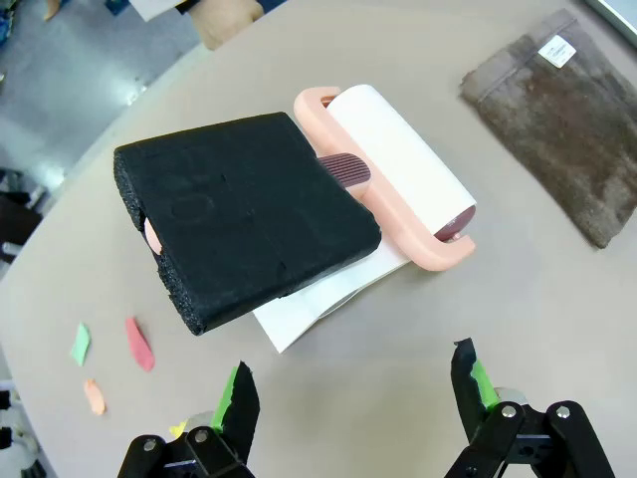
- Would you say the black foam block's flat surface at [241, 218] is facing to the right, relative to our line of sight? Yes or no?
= yes
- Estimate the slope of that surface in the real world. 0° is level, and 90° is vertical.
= 39 deg
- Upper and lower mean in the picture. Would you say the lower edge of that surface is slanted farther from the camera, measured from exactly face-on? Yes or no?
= no
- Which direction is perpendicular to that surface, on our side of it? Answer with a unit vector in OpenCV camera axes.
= x=0.35, y=-0.53, z=-0.78
